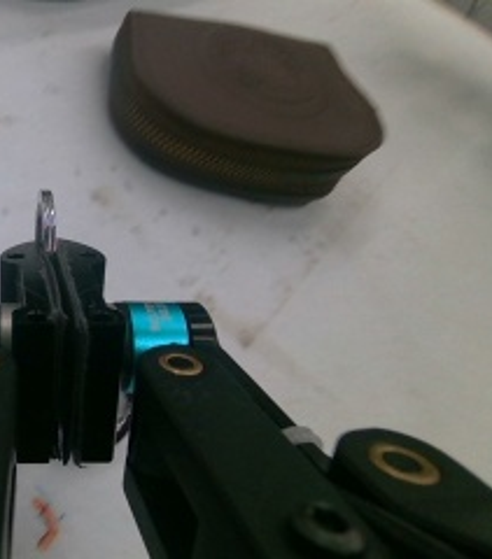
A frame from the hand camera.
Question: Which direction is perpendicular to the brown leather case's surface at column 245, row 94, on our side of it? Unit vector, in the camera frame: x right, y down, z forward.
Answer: (0.51, -0.54, -0.66)

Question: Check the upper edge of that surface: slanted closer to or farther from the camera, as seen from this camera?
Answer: Farther.

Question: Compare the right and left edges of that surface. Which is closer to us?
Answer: Left.

